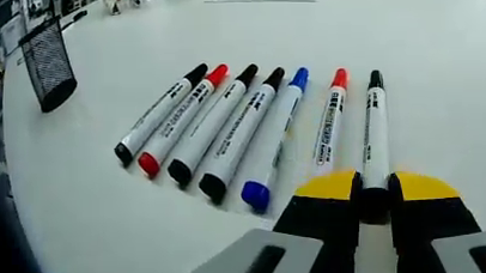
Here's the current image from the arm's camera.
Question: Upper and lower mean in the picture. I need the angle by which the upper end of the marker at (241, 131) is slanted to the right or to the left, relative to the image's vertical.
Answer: 31° to the right.

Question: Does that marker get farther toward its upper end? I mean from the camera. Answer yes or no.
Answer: Yes.

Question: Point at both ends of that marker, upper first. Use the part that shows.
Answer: (282, 68) and (204, 196)

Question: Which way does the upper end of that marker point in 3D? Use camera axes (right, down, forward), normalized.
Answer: [0.43, -0.69, 0.59]

